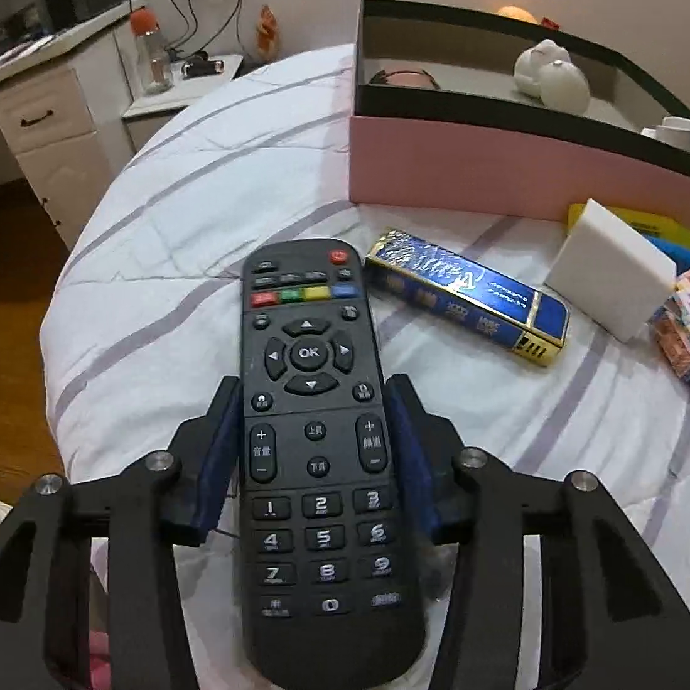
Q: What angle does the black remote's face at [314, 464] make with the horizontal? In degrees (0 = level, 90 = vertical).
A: 1°.
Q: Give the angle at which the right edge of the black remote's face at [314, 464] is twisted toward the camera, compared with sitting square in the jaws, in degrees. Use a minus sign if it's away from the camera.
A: 4
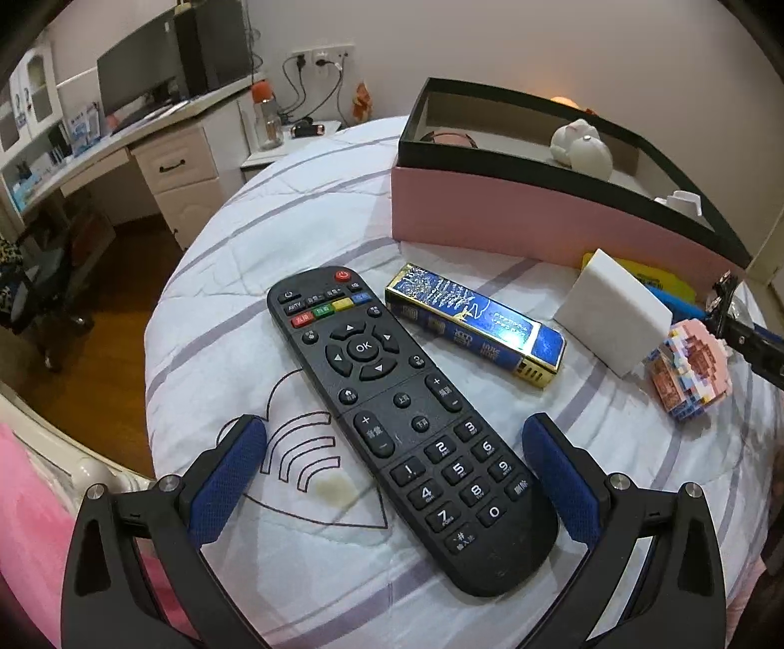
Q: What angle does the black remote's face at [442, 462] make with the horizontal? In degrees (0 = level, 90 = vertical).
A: 5°.
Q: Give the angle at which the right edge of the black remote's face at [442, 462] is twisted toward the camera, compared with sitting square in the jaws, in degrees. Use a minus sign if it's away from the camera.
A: -4
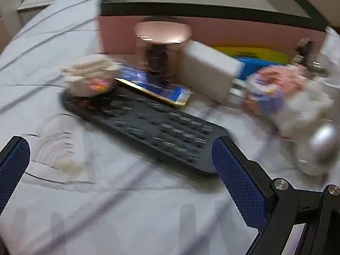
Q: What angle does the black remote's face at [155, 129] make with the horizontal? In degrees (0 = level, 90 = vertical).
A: 2°.
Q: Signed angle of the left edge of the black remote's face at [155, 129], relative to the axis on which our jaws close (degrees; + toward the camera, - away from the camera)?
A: -8
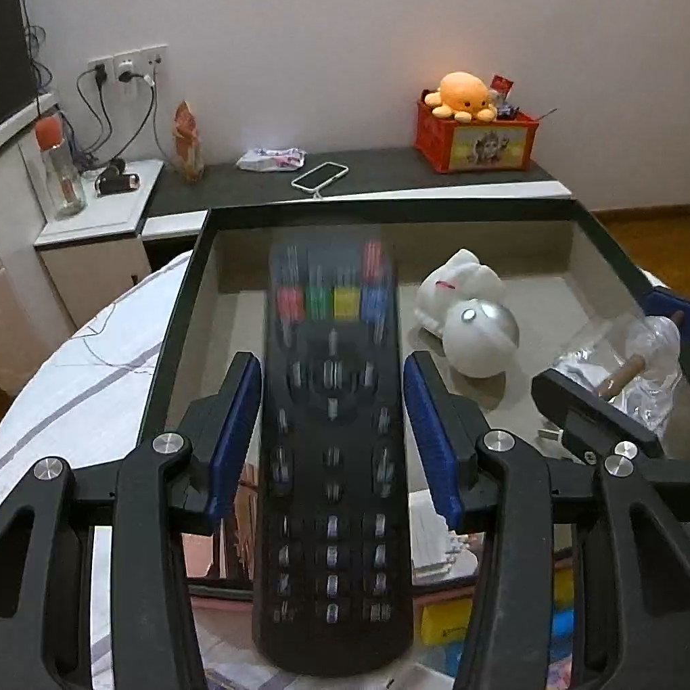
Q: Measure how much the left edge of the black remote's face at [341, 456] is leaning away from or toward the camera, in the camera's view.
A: Toward by 1°.
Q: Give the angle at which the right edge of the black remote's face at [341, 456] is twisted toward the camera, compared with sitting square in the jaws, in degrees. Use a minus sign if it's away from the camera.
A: 2
